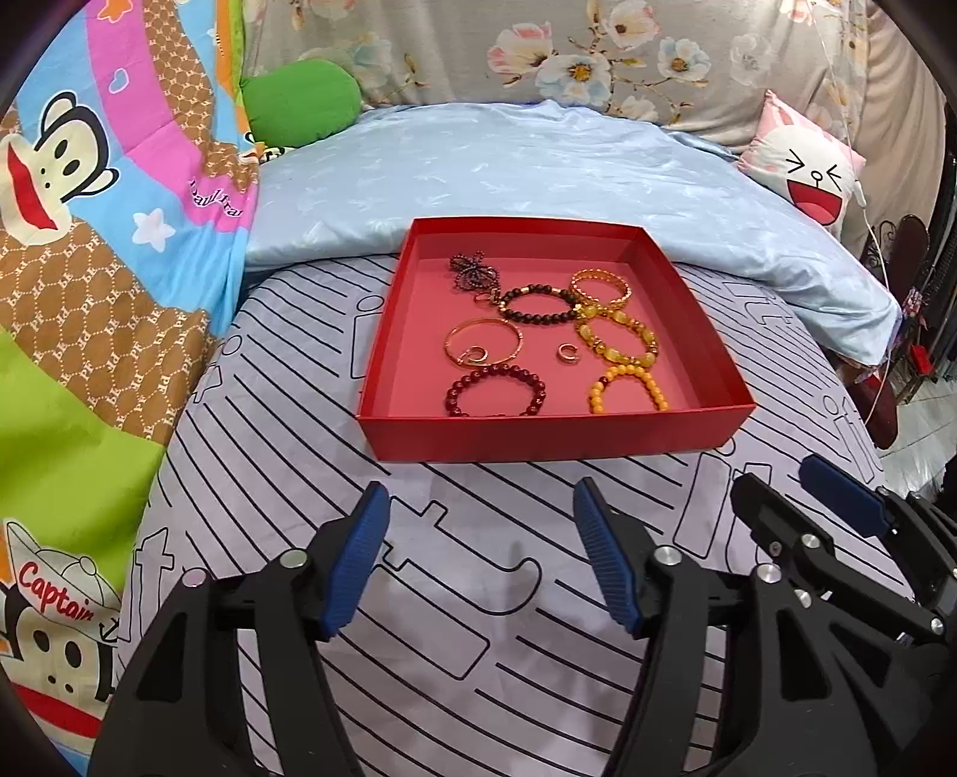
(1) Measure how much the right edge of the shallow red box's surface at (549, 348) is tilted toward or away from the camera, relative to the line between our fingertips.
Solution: Toward the camera by 1°.
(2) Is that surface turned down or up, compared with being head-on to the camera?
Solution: Up.
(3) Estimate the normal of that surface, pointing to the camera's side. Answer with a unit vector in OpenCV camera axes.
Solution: (-0.01, -0.63, -0.78)
